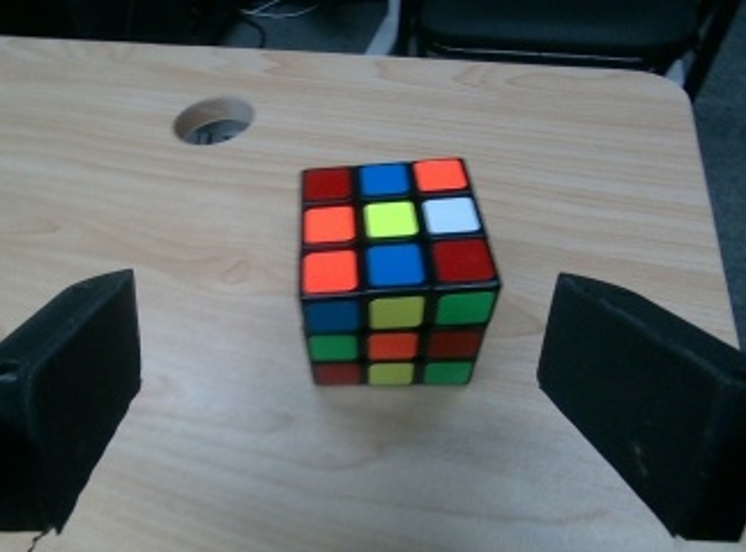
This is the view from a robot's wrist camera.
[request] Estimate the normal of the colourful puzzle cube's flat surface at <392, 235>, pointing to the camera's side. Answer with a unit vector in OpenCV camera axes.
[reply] x=0.00, y=-0.61, z=-0.79
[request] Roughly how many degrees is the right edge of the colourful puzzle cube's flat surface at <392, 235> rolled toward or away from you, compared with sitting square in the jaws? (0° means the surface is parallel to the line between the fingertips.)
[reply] 8° toward me
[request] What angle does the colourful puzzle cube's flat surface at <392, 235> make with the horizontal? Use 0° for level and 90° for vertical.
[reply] 1°
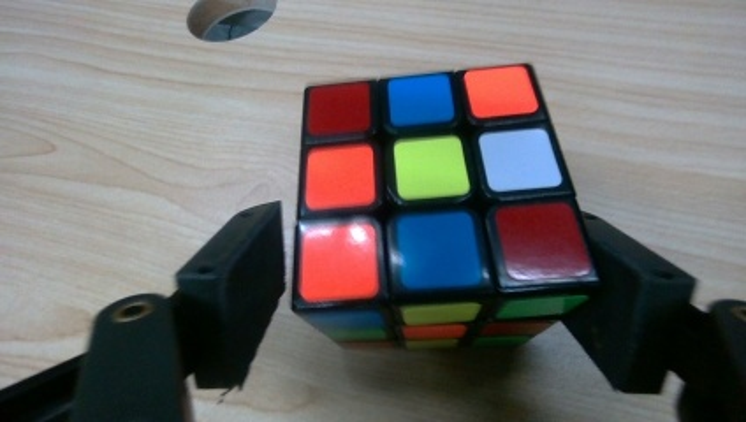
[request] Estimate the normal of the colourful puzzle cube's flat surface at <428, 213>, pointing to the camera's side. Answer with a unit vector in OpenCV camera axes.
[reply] x=-0.09, y=-0.44, z=-0.89
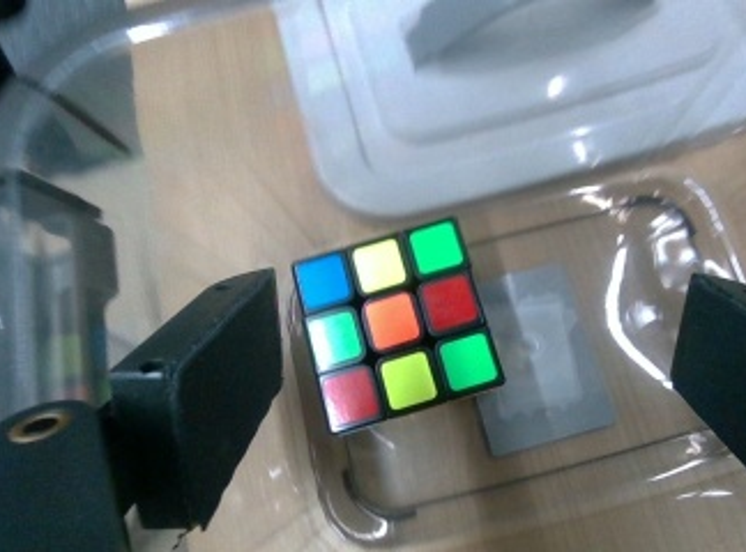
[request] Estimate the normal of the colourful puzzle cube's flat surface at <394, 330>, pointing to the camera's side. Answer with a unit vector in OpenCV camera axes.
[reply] x=-0.17, y=-0.24, z=-0.95
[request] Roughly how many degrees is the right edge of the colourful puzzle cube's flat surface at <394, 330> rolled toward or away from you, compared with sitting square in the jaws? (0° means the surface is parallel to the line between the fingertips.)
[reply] 4° toward me
